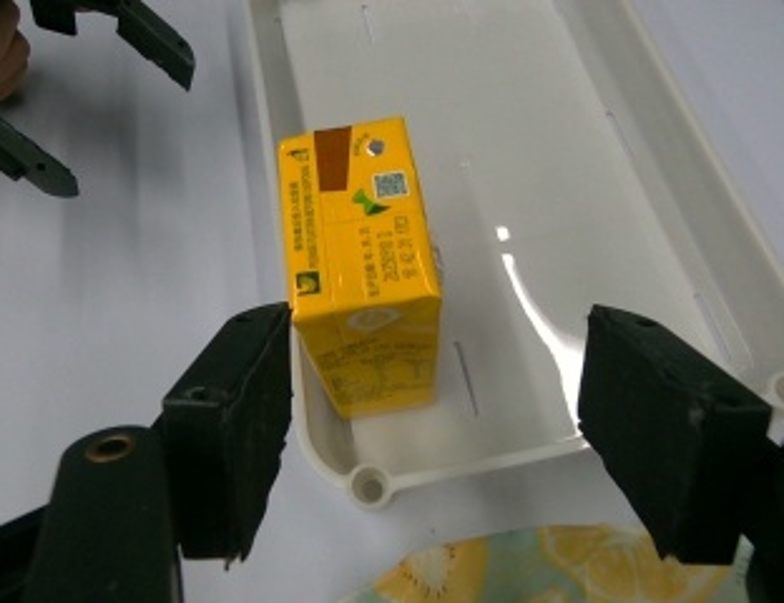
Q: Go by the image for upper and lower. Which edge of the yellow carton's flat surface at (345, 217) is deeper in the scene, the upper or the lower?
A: The upper edge
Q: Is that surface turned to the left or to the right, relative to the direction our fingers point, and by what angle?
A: To the left by 5°
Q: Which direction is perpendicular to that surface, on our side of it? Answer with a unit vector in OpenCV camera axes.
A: (-0.05, -0.44, -0.90)
